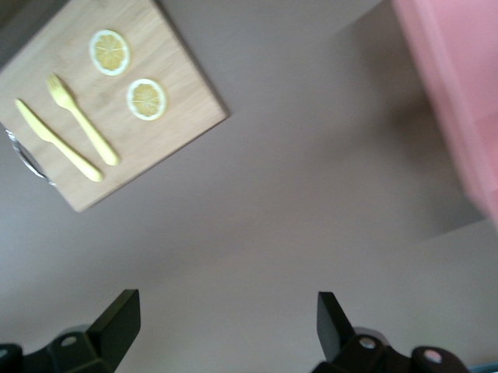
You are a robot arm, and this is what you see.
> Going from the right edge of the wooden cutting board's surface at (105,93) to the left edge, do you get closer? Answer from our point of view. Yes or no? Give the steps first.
Normal (right, down, forward): [-0.14, 0.37, -0.92]
Result: No.
